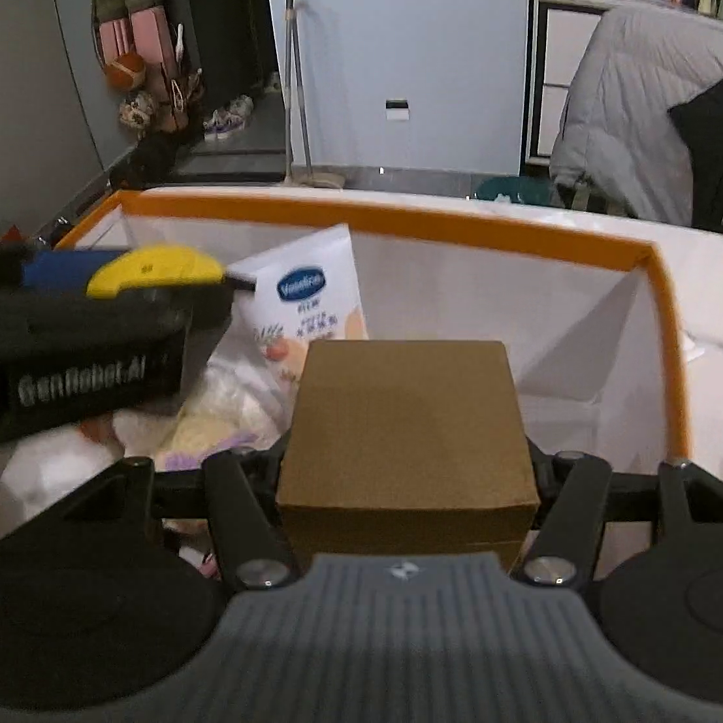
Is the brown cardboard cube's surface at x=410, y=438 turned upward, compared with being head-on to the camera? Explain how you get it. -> Normal (right, down, forward): [-0.06, -0.72, -0.70]
Result: Yep.
